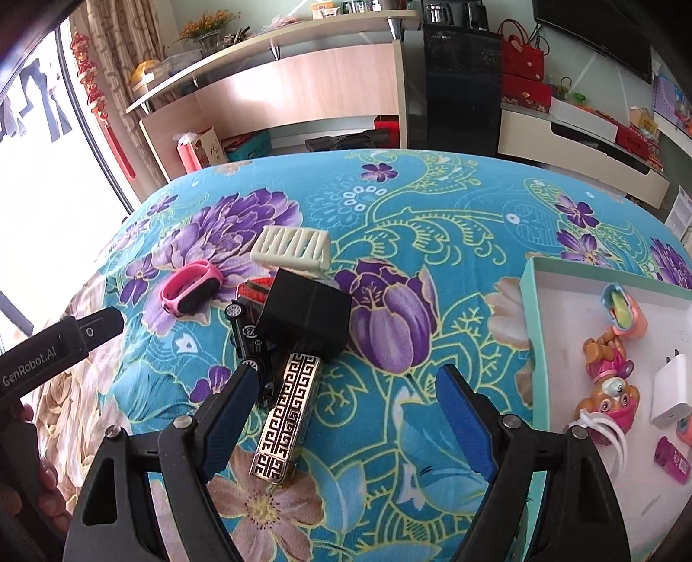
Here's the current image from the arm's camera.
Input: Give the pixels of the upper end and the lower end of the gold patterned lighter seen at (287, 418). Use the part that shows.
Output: (311, 355) and (265, 481)
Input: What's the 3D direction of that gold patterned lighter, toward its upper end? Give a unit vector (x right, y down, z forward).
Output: [0.27, -0.74, 0.62]
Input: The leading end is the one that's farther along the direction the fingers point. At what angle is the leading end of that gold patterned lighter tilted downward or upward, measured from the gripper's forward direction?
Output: Upward by 39 deg
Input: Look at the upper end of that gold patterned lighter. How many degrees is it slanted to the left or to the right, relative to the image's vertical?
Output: To the right by 20 deg
